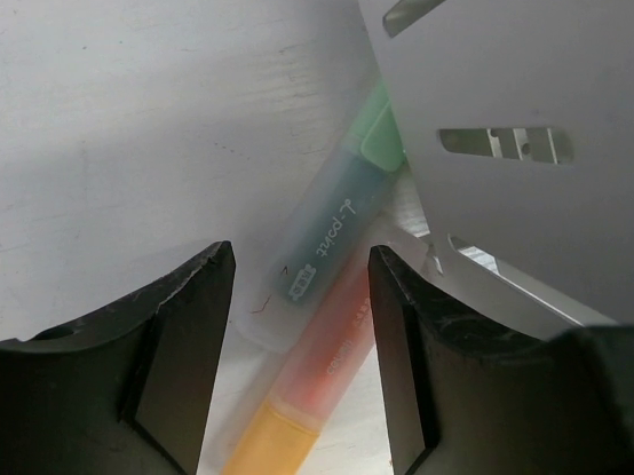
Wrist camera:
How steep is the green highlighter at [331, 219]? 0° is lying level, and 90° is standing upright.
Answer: 1 degree
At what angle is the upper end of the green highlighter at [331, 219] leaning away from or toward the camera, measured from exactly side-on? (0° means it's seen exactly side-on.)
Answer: toward the camera by 5 degrees
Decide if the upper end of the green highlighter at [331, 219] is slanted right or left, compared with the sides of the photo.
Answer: right
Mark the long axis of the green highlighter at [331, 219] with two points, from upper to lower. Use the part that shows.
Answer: [401, 94] and [261, 344]
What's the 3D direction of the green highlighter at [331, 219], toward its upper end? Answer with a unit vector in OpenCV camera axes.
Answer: (0.48, -0.87, -0.13)
